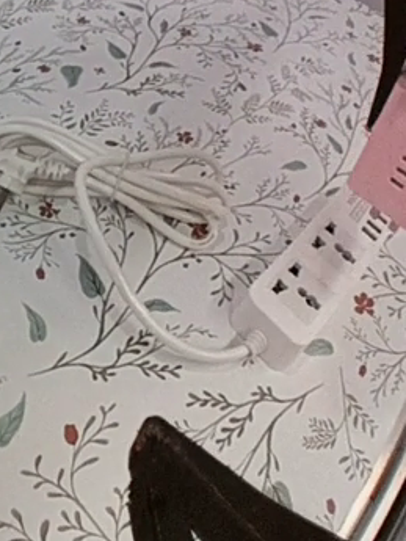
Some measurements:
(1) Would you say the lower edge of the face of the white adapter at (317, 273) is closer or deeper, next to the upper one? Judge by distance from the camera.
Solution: Closer.
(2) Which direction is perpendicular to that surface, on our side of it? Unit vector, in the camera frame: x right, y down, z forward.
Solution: (0.30, -0.56, -0.77)
